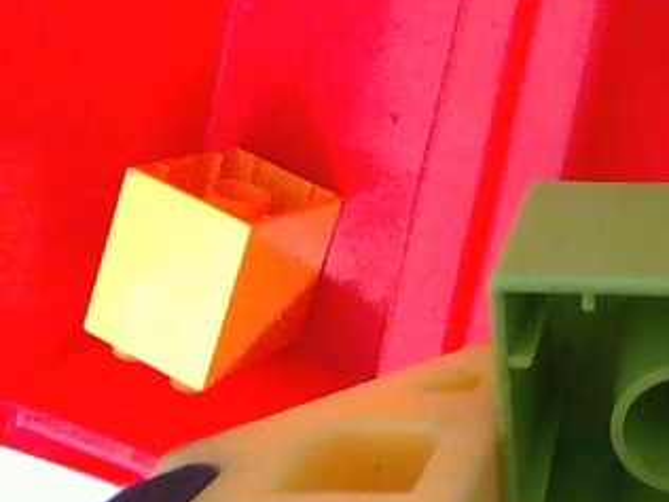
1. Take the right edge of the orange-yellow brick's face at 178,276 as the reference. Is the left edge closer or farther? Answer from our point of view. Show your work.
Normal (right, down, forward): (-0.55, 0.21, -0.81)
Result: Farther
